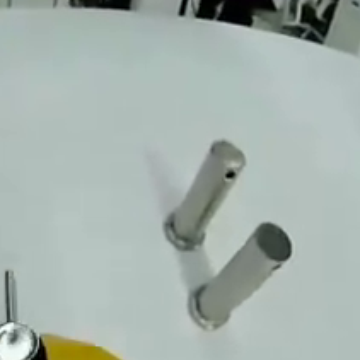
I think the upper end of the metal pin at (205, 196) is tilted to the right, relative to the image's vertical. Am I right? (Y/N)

Y

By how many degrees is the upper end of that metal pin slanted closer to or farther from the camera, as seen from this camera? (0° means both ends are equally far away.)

closer by 40 degrees

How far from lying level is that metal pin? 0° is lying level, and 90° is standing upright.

88 degrees

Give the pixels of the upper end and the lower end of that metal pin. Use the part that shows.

(233, 146) and (174, 245)

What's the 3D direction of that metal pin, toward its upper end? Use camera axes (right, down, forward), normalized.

x=0.36, y=-0.69, z=-0.63

